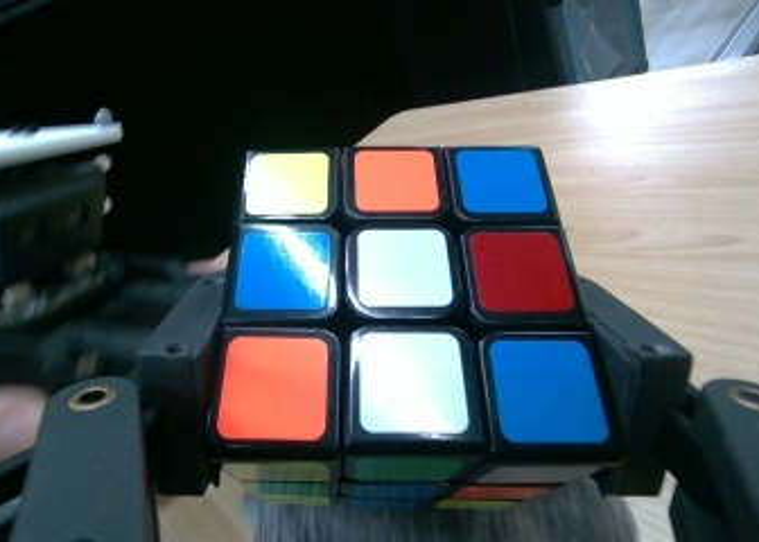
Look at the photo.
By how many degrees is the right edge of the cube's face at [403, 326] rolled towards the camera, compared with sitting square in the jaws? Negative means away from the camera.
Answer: 1
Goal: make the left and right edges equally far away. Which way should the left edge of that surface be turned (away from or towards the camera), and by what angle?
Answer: Turn it 6° away from the camera.
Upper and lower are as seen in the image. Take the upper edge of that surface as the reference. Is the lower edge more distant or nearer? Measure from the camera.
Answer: Nearer.
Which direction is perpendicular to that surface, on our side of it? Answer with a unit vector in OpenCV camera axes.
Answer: (0.05, -0.53, -0.85)
